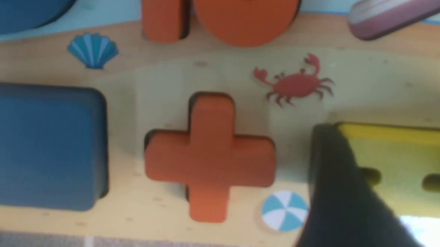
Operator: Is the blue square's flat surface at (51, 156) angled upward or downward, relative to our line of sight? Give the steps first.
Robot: Normal (right, down, forward): (-0.04, 0.41, -0.91)
Result: down
